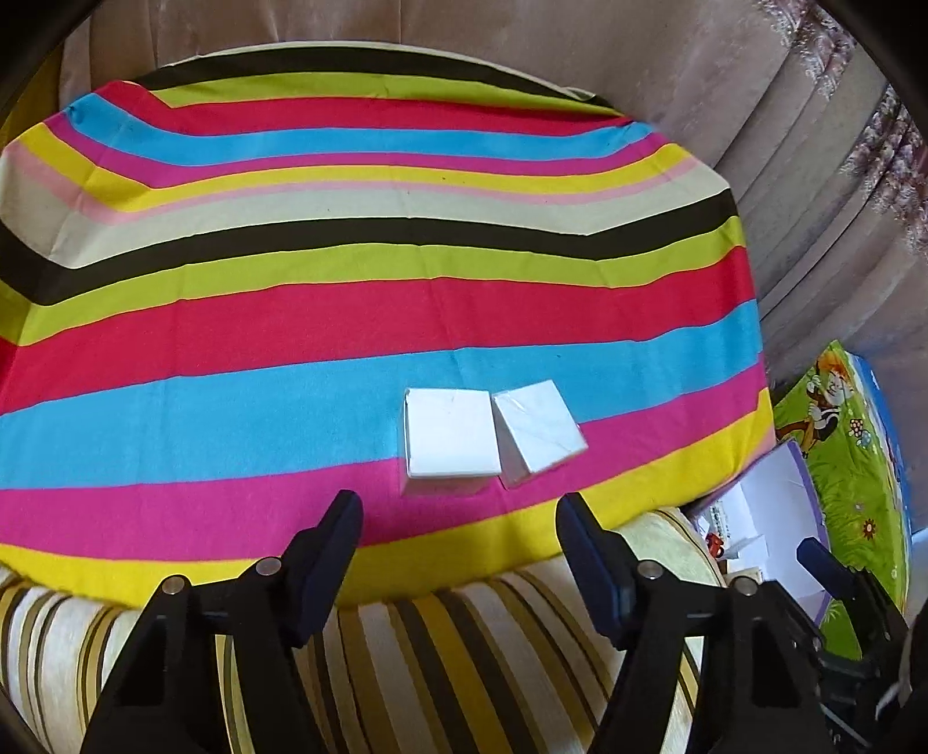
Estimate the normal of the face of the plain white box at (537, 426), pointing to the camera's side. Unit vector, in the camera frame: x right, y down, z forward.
[0.28, -0.50, -0.82]
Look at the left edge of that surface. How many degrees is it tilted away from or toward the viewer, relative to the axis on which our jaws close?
15° toward
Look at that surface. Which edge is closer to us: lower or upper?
Lower
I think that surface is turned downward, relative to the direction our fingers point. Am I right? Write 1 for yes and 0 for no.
0
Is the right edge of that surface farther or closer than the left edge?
Farther
